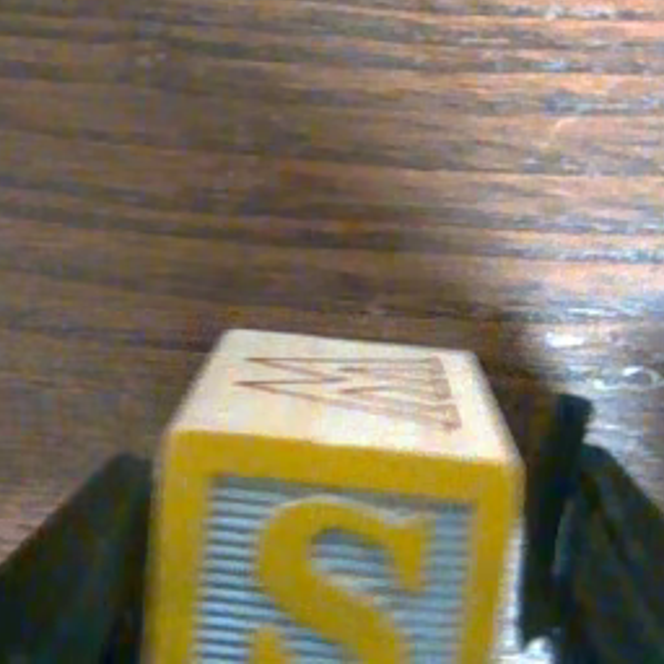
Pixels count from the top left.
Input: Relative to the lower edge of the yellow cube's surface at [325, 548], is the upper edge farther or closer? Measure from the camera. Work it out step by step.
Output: Normal (right, down, forward): (-0.03, 0.28, -0.96)
Result: closer
